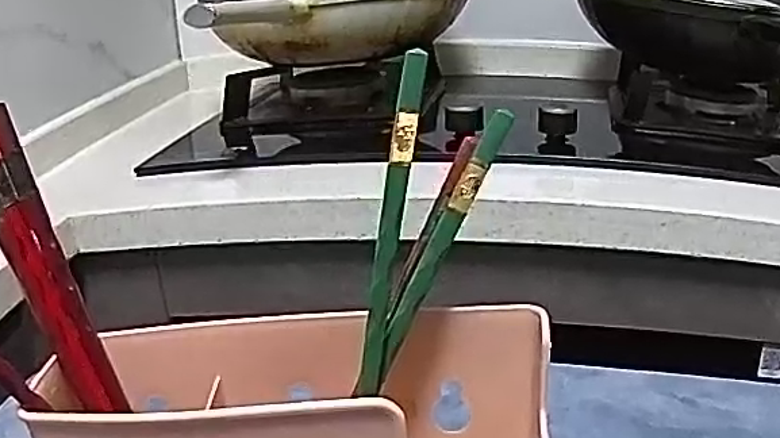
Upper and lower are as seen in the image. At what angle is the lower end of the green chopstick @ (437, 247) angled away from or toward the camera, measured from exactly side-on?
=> Away from the camera by 4°.
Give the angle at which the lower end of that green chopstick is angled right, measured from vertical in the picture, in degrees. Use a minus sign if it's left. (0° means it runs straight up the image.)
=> -26
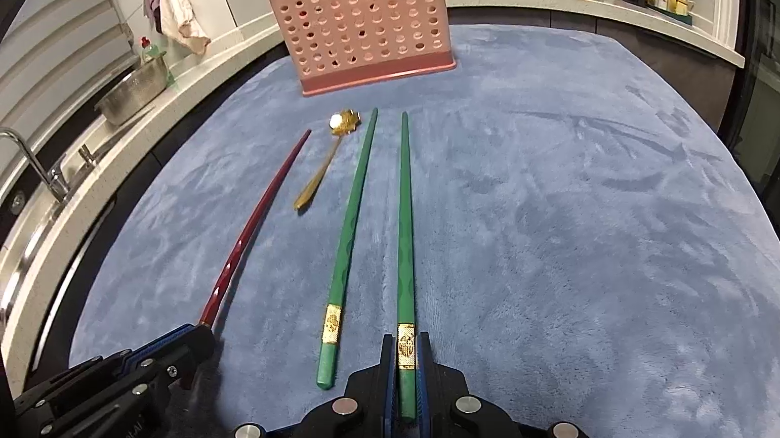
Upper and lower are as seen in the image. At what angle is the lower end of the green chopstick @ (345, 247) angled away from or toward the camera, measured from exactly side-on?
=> Toward the camera by 48°.
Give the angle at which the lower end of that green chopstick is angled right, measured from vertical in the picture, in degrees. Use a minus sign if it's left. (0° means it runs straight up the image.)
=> -11
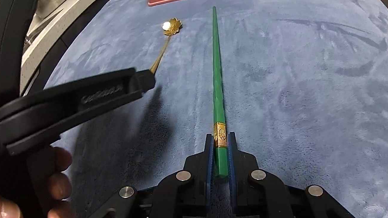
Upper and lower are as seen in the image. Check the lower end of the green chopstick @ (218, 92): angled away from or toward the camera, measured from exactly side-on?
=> Toward the camera.
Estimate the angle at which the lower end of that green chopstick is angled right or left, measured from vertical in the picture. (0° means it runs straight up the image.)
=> Right by 3°.
